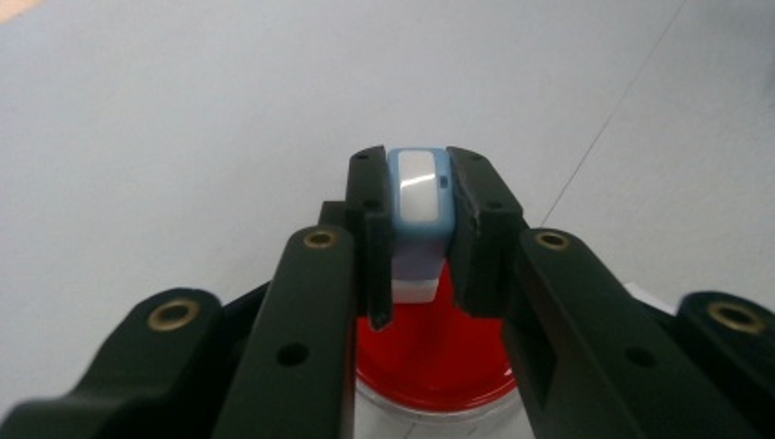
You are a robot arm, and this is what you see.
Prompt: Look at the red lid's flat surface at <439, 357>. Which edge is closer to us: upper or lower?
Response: the lower edge

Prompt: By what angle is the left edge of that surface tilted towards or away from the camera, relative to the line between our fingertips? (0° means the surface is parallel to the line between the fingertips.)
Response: 0 degrees

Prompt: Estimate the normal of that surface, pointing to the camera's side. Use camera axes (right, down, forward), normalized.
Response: x=-0.01, y=-0.52, z=-0.85

